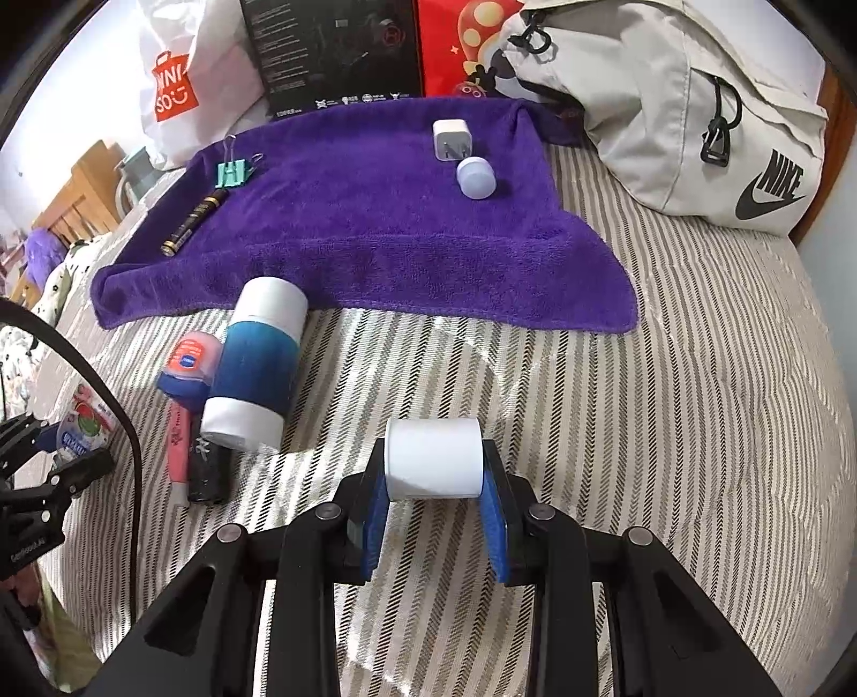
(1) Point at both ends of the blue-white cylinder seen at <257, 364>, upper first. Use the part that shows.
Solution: <283, 280> and <240, 451>
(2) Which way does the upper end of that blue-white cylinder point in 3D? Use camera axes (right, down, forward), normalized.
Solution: (0.04, -0.88, 0.47)
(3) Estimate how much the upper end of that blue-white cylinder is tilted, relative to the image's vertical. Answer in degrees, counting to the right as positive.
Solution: 14
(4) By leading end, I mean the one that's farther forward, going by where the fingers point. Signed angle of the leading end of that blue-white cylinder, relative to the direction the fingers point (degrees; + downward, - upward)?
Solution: -50
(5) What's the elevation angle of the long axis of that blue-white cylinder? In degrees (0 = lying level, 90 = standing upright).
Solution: 1°
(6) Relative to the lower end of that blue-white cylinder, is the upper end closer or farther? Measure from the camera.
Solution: Farther
